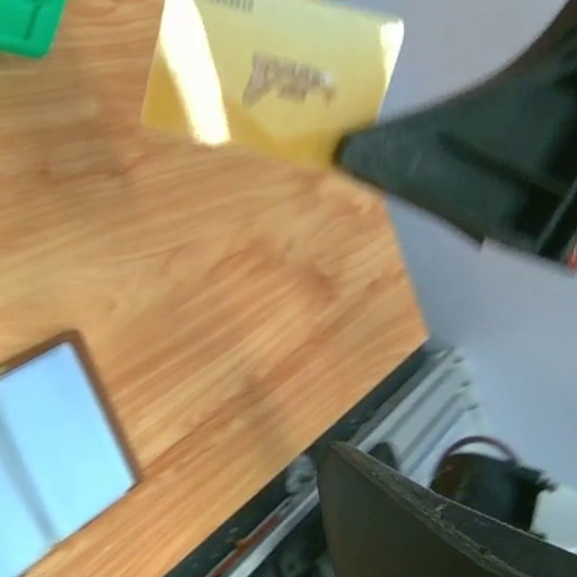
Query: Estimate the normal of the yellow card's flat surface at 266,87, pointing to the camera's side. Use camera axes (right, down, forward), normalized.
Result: x=0.24, y=0.24, z=-0.94
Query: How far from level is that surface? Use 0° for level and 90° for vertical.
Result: 48 degrees
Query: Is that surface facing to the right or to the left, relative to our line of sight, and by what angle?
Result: to the right by 12 degrees
